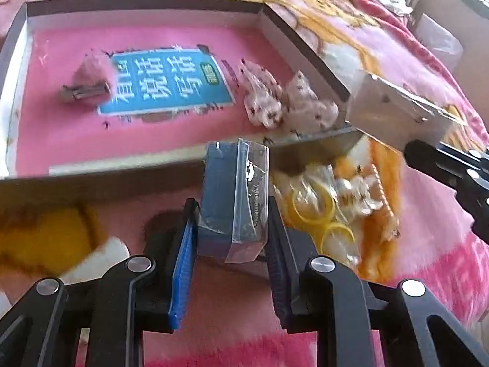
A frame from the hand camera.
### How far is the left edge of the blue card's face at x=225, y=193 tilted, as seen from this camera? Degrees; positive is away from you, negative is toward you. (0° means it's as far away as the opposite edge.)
3

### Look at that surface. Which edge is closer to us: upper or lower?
the lower edge

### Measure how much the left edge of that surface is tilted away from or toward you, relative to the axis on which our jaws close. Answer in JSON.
{"direction": "away", "degrees": 3}

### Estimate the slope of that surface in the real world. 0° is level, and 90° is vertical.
18°

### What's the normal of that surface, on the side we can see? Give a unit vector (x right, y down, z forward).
x=0.00, y=-0.47, z=-0.88

